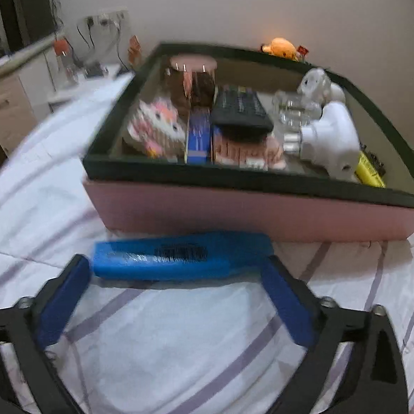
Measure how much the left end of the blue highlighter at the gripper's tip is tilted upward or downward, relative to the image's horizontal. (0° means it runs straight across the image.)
Downward by 4 degrees.
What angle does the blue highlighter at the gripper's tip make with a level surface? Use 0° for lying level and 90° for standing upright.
1 degree.
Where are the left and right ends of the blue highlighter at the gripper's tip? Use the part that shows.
(x=92, y=260) and (x=273, y=248)
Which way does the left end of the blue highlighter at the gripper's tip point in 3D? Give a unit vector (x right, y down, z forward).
(-0.98, 0.06, -0.18)
